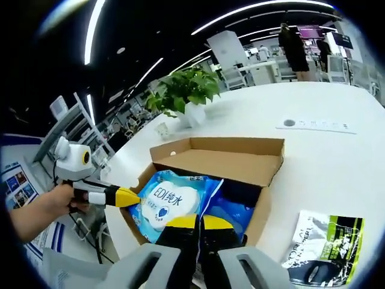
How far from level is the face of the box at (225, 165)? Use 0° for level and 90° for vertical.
29°

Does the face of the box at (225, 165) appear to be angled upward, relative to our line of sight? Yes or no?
Yes

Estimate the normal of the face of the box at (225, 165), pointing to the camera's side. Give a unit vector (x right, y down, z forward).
x=-0.13, y=-0.98, z=-0.14

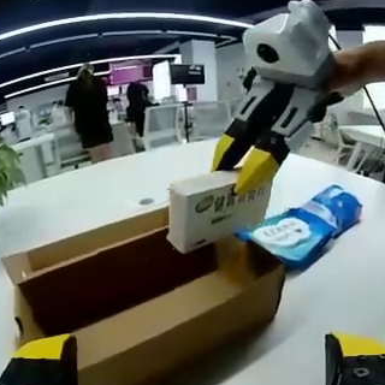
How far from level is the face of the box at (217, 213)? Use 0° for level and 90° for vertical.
85°

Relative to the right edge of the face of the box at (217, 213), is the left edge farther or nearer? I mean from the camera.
Nearer

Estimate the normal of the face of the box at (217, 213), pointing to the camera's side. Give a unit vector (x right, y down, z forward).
x=0.55, y=0.35, z=-0.75

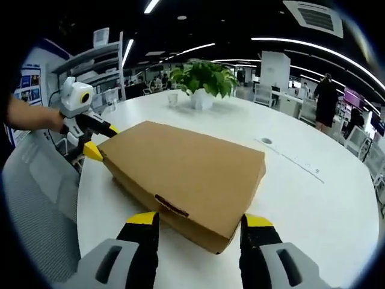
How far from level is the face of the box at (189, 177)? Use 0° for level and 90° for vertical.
2°

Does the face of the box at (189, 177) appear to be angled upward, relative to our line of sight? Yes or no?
Yes

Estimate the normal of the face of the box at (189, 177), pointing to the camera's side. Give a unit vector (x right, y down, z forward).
x=-0.04, y=-0.88, z=-0.48

